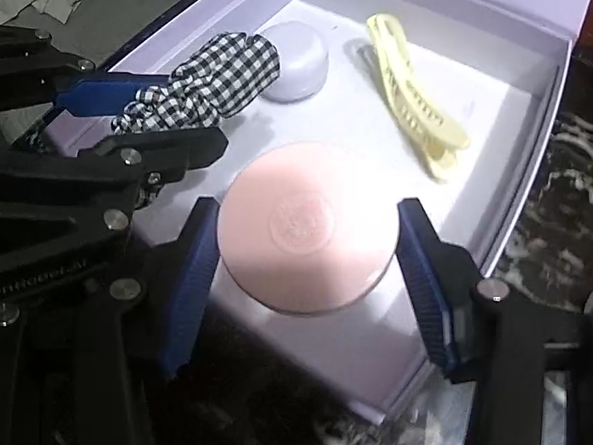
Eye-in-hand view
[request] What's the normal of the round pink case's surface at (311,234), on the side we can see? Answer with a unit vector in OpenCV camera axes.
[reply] (-0.16, -0.29, -0.95)
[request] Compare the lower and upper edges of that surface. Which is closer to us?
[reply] Lower
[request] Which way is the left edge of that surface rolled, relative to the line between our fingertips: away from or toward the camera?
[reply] Away
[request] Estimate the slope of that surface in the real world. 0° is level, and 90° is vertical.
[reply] 7 degrees
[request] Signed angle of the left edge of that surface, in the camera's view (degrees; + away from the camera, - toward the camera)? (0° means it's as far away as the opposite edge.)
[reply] 7
